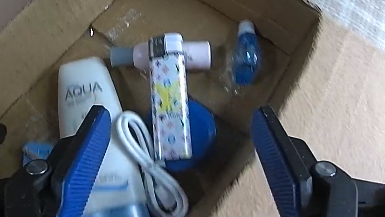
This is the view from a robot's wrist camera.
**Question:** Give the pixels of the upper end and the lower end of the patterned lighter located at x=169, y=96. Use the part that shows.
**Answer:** x=167, y=33 and x=172, y=160

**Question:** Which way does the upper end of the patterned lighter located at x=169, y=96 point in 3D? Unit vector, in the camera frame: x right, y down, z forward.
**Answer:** x=-0.06, y=-0.99, z=0.14

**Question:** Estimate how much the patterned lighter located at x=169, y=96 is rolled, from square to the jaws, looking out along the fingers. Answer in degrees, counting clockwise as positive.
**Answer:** -4

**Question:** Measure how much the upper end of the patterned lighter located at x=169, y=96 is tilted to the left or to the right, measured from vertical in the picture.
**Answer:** 3° left.

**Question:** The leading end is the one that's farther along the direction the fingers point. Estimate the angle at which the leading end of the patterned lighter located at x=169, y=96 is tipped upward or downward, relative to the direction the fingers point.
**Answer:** 53° up.

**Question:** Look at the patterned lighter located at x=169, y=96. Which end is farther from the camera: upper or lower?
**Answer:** Upper.

